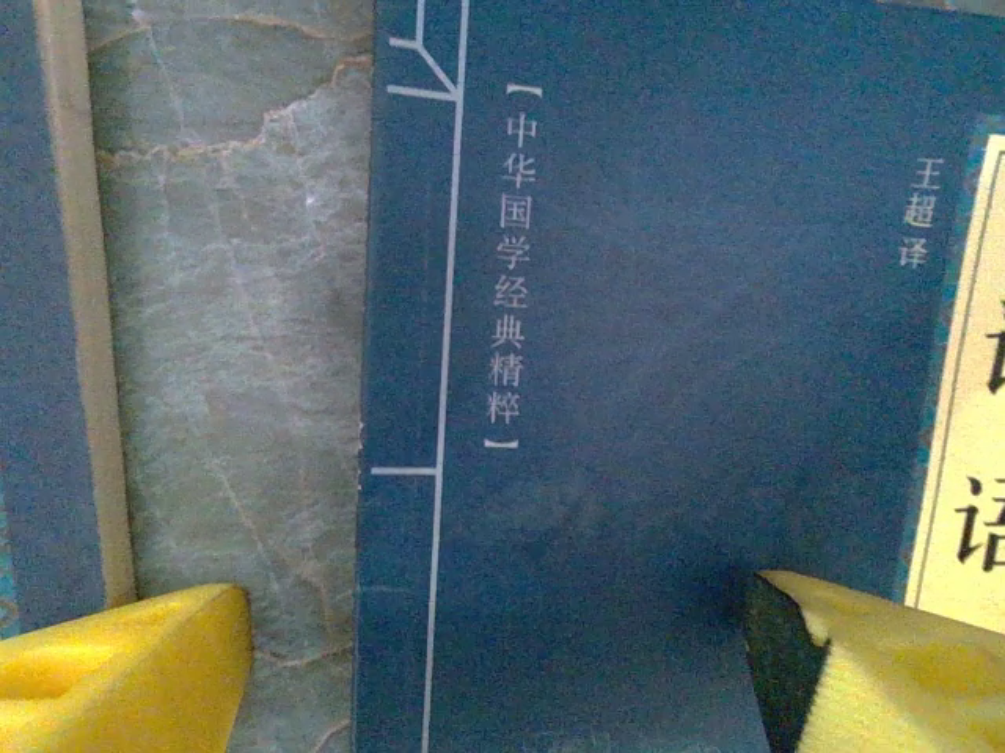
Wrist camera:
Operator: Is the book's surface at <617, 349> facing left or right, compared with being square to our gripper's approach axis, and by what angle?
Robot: 10° right
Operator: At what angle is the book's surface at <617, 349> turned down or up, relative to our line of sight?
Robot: 6° down
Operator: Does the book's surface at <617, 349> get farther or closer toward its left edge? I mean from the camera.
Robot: closer
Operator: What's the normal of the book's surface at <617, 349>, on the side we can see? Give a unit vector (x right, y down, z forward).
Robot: (0.16, 0.14, -0.98)
